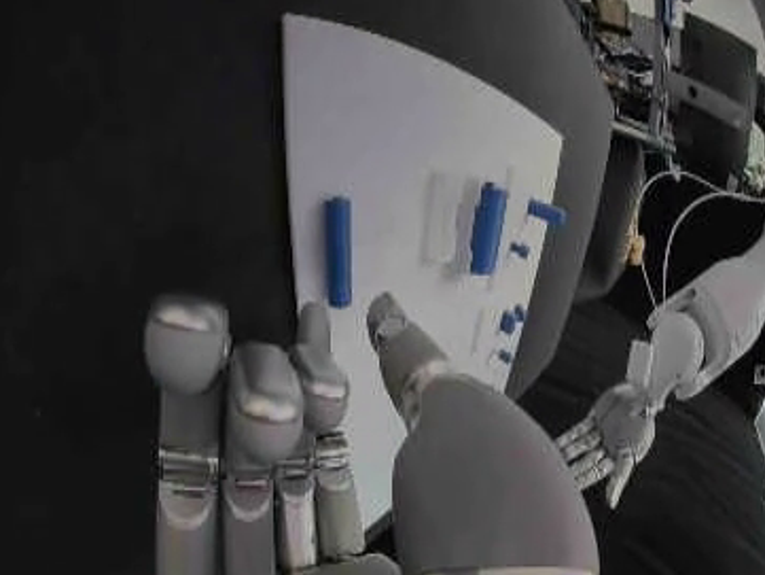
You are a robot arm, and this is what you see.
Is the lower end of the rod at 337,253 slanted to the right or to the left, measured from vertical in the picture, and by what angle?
To the right by 1°
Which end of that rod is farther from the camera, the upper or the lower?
The lower end
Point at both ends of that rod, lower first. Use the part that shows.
338,308 and 337,196
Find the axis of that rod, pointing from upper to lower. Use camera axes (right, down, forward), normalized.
(-0.06, 0.93, 0.36)
